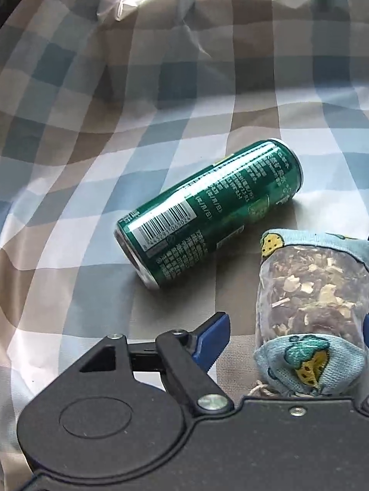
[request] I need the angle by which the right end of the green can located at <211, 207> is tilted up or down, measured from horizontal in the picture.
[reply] 34 degrees up
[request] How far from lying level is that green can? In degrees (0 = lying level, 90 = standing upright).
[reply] 1 degree
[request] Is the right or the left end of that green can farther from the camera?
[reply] the right end
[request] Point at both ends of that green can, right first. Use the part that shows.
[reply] <295, 154> and <132, 266>
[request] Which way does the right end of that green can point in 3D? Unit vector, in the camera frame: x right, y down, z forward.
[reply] [0.79, -0.58, 0.19]
